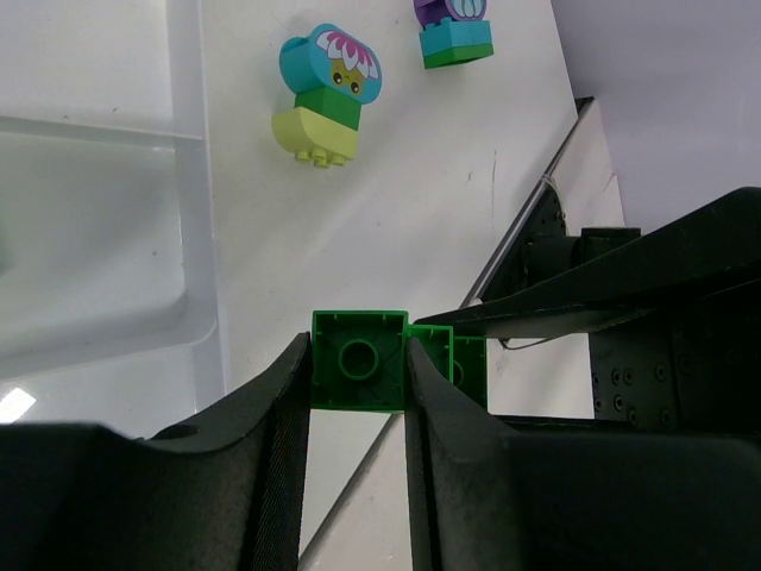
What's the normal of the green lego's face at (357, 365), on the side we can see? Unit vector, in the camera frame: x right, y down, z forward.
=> x=0.00, y=-0.19, z=-0.98
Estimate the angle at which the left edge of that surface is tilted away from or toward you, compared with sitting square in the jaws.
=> 0°
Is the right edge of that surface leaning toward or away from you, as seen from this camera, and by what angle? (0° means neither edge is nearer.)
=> toward by 3°
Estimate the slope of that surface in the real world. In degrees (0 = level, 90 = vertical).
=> 49°
